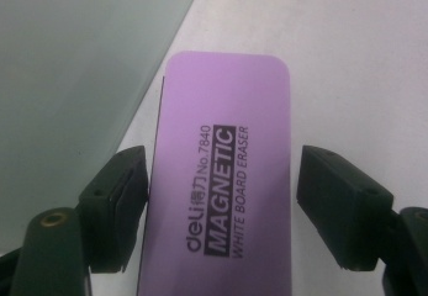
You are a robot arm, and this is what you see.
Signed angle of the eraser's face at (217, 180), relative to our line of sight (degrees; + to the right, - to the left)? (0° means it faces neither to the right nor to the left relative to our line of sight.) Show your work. Normal (right, down, forward): [0.05, -0.24, -0.97]
Result: 4
